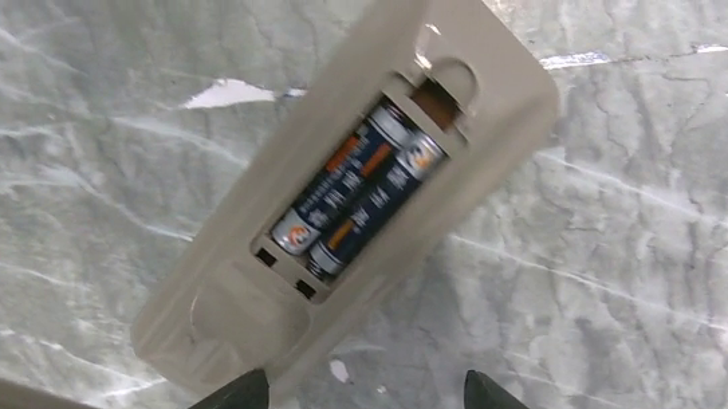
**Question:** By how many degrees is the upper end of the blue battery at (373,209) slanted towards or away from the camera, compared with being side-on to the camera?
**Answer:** 15 degrees towards the camera

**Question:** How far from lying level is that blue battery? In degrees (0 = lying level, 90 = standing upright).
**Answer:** 2 degrees

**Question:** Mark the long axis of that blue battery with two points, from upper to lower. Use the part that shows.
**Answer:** (434,141) and (314,275)

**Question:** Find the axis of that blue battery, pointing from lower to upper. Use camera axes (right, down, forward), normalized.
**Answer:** (0.64, -0.72, -0.25)

